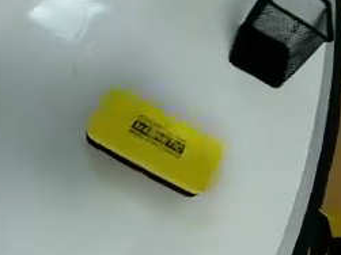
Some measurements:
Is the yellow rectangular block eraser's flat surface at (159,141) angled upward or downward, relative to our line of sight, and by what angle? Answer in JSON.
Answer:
{"direction": "up", "degrees": 16}
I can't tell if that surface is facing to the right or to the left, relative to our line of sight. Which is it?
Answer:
right
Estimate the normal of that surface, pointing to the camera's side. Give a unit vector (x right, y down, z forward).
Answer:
x=0.22, y=-0.32, z=-0.92
